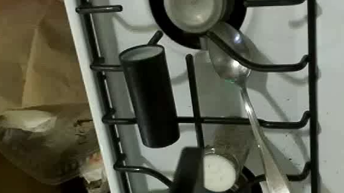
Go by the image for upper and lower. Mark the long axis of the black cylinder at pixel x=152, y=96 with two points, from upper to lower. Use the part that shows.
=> x=143, y=45 and x=161, y=147
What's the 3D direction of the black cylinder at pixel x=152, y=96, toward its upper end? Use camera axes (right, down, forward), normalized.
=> x=-0.13, y=-0.90, z=-0.42
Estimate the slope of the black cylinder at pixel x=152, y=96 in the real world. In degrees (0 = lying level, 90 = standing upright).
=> 2°
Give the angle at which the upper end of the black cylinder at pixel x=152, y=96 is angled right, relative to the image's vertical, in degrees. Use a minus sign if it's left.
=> -10
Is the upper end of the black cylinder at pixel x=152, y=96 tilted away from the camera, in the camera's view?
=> No
